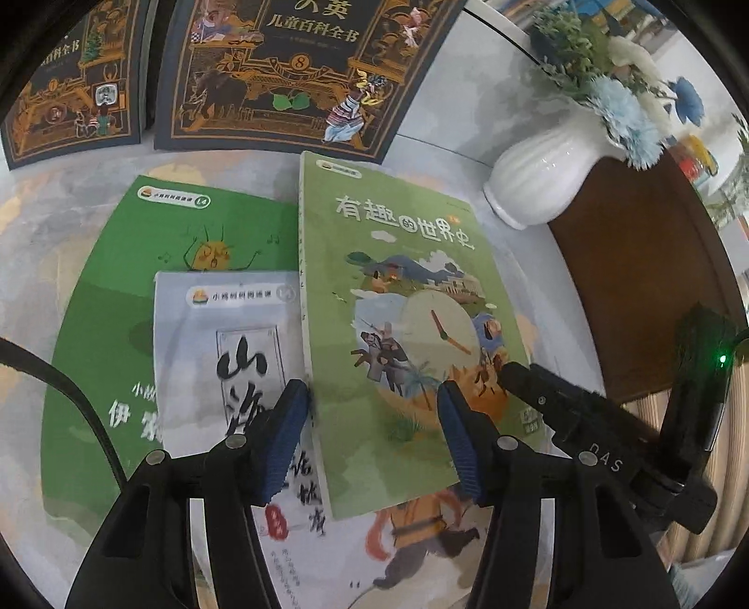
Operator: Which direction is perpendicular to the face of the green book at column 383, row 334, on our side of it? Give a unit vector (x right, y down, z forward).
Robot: [0.44, -0.43, -0.79]
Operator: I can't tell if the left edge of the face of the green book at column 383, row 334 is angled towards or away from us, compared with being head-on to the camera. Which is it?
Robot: towards
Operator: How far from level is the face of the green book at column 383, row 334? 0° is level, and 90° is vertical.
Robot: 1°
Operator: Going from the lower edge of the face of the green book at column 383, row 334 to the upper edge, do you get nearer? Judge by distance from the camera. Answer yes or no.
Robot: no
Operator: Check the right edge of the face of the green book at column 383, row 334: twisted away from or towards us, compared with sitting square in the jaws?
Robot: away
